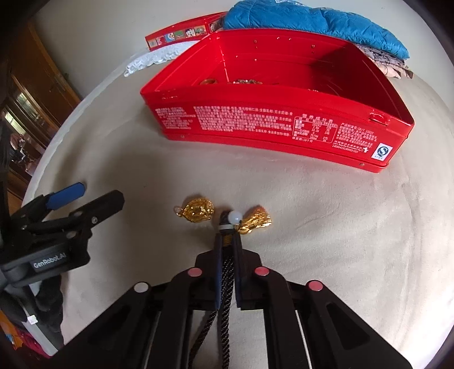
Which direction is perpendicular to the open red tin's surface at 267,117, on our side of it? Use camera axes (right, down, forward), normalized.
(-0.29, 0.85, -0.43)
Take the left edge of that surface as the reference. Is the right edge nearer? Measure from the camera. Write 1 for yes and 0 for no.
1
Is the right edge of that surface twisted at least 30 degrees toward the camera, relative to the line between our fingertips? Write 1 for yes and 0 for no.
0
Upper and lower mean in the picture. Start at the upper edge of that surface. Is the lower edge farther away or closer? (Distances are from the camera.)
farther away
